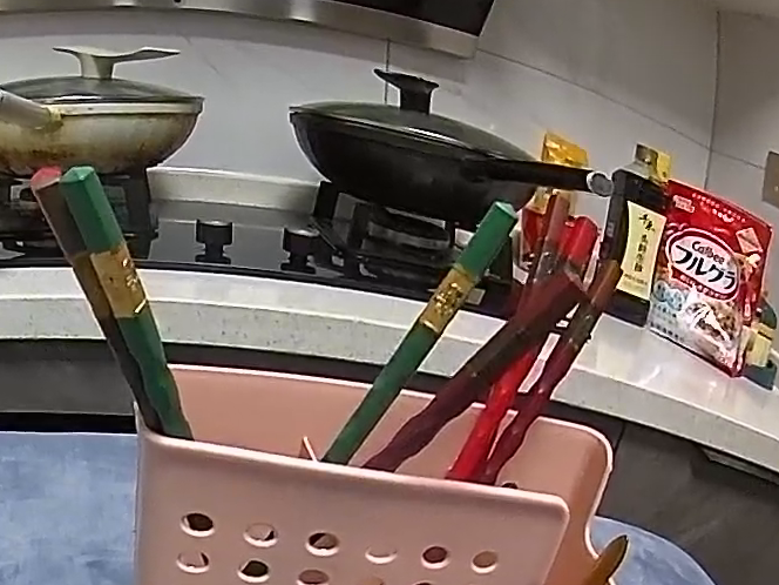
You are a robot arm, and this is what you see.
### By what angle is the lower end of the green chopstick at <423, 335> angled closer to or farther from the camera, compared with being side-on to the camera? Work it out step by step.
Ends: lower <330, 465>; upper <510, 206>
Axis, upper to lower (right, down, forward): (-0.54, 0.81, 0.23)
Result: 15 degrees farther from the camera

